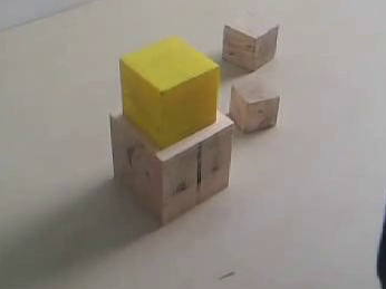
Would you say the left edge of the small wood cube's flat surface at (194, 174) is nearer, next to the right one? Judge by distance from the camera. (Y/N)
Y
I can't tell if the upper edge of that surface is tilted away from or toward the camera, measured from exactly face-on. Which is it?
toward
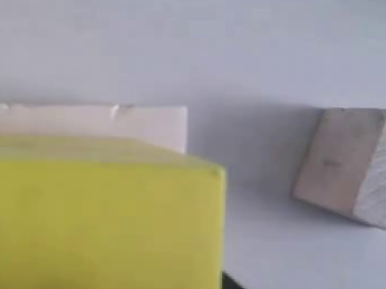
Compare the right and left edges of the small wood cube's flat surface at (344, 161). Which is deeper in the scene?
the left edge
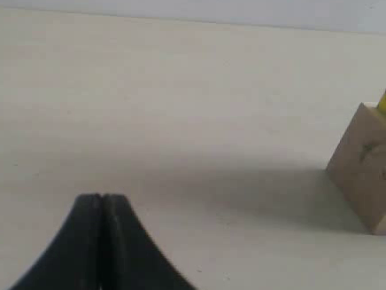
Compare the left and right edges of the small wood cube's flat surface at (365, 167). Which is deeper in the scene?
the left edge
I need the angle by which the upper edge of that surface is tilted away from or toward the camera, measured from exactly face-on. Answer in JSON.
{"direction": "away", "degrees": 2}
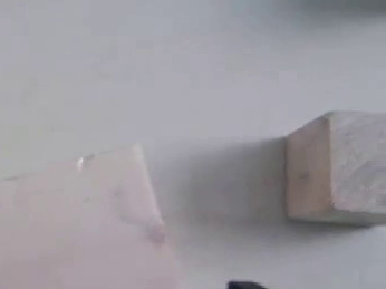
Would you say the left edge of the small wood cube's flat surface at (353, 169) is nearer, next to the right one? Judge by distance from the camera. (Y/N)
Y
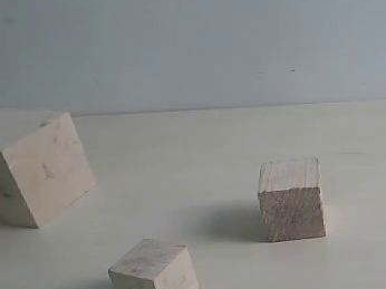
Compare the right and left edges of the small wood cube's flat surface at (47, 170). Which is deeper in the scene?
the right edge
